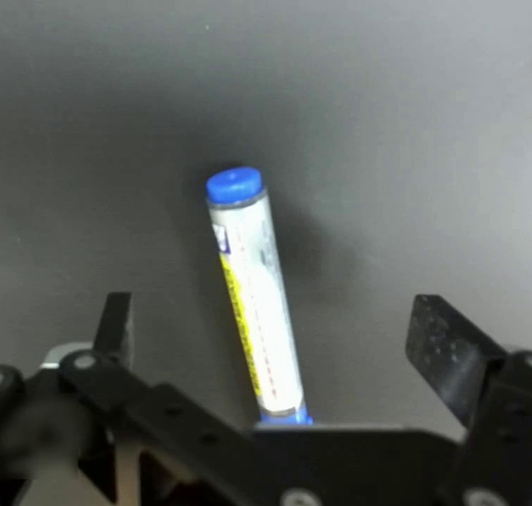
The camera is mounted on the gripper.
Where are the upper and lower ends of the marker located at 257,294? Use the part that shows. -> 230,169 and 285,427
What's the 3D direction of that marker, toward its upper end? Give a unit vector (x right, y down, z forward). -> (-0.17, -0.88, -0.44)
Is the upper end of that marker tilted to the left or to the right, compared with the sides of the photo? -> left
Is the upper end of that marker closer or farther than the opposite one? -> closer
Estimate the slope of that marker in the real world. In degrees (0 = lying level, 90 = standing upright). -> 1°
